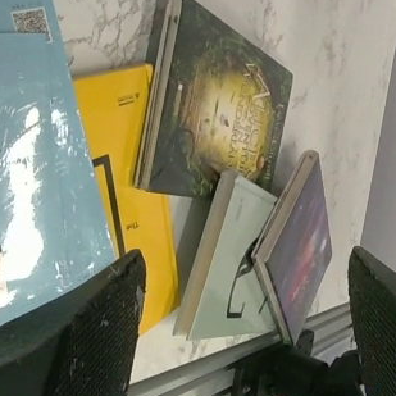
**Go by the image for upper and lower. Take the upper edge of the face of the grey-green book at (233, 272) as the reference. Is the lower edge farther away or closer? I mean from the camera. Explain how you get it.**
Normal (right, down, forward): (0.83, 0.22, -0.52)
Result: farther away

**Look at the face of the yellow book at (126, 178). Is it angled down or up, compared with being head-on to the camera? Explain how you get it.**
Normal (right, down, forward): (0.77, 0.17, -0.61)
Result: down

